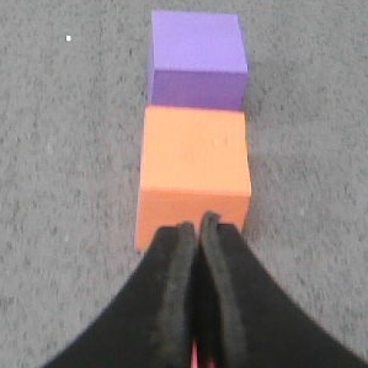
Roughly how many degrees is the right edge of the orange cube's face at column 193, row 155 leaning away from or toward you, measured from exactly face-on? away by 8 degrees
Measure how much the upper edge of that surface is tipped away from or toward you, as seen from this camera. away by 39 degrees
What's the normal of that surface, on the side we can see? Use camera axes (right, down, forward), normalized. [0.09, -0.59, -0.80]
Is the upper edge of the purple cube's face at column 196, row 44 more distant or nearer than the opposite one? more distant
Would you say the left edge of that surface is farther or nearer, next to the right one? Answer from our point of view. nearer
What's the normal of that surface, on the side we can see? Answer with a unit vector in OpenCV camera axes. [0.09, -0.60, -0.80]
